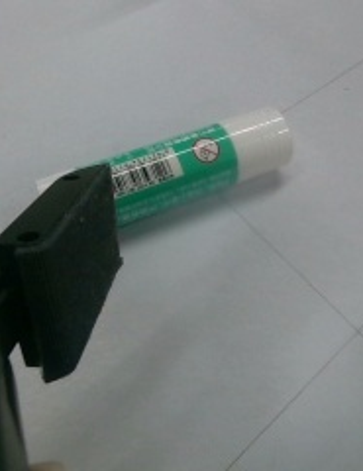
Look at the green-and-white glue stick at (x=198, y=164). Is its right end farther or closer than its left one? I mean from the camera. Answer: Farther.
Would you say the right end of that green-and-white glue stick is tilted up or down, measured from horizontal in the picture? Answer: Up.
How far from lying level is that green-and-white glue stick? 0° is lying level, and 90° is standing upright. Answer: 0°.
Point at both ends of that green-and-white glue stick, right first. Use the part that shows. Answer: (x=289, y=132) and (x=108, y=196)
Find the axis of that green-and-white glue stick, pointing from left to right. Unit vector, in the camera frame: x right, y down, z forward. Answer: [0.91, -0.37, 0.20]
